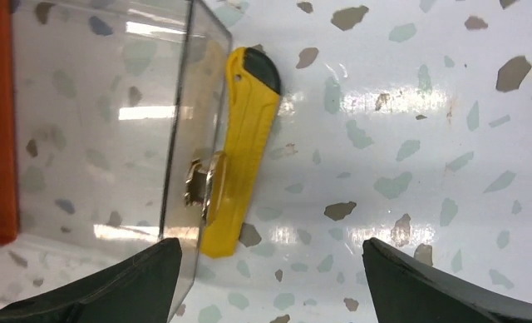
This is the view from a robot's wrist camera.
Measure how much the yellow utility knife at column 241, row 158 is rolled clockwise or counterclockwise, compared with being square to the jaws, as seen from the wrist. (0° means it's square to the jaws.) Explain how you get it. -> Ends: upper column 266, row 52; lower column 218, row 258
Axis, lower to upper (right, down, forward): [0.25, -0.94, -0.22]
Fingers: [0.02, -0.68, 0.73]
Result: 17 degrees clockwise
